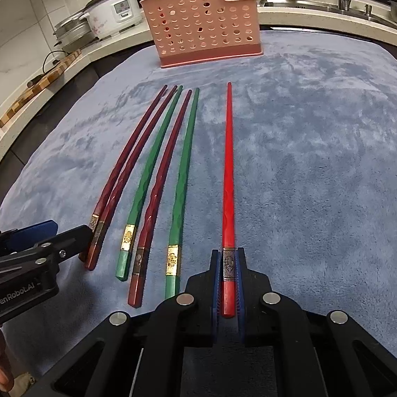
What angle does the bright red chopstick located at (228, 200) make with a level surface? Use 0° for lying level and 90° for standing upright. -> 2°.
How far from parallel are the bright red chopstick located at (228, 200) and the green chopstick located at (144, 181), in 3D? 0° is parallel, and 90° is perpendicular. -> 2°.
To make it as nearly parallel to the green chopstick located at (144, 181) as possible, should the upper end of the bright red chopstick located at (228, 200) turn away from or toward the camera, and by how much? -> Turn it 1° toward the camera.
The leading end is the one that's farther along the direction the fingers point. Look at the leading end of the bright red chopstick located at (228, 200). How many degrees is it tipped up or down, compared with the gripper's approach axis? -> 41° up.
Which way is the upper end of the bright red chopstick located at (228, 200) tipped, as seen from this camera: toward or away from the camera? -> Away from the camera.
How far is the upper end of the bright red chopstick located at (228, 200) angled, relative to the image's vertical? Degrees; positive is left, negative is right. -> 0
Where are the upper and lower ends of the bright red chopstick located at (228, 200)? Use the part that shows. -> (229, 82) and (227, 317)
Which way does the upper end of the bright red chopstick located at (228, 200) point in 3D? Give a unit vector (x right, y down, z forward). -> x=0.09, y=-0.81, z=0.58
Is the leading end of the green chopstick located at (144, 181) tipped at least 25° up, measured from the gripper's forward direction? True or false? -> True.
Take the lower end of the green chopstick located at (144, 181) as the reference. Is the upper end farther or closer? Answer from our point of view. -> Farther.
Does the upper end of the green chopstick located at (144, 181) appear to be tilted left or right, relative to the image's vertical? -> Right.
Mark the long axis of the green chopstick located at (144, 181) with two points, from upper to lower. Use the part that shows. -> (181, 85) and (120, 280)
